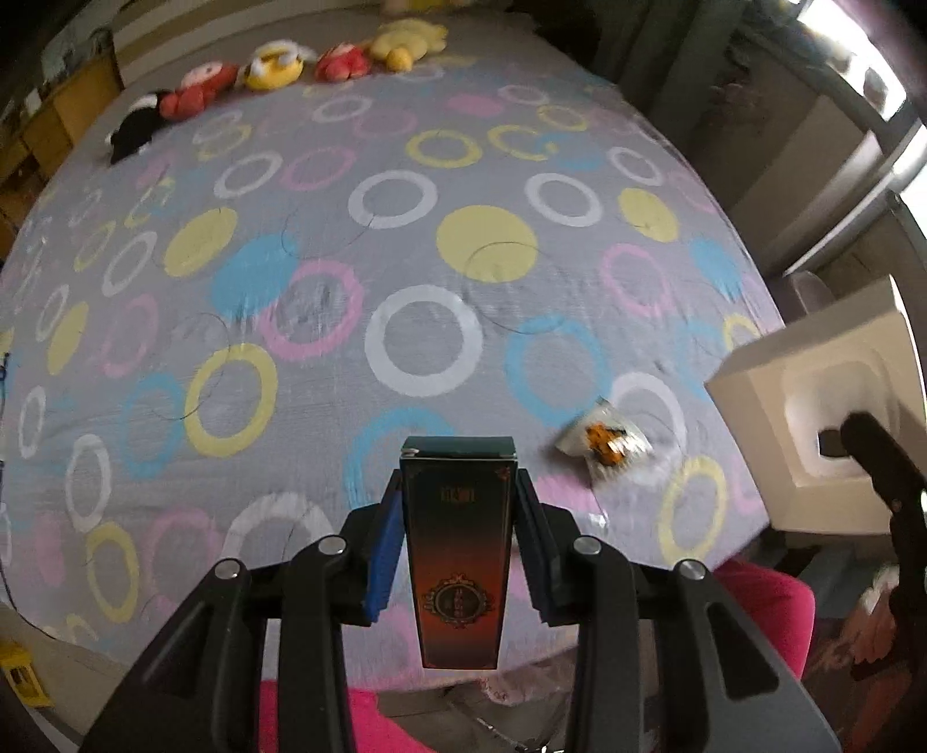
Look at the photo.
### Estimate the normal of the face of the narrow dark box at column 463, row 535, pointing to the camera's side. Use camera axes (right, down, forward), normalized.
x=-0.04, y=0.07, z=-1.00

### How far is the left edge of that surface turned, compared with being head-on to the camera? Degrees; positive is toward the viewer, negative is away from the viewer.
-3

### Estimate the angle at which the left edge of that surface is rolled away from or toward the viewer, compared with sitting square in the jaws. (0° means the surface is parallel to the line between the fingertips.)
4 degrees away.

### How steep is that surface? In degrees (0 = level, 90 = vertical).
27 degrees.

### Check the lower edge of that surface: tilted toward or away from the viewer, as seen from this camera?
Away.

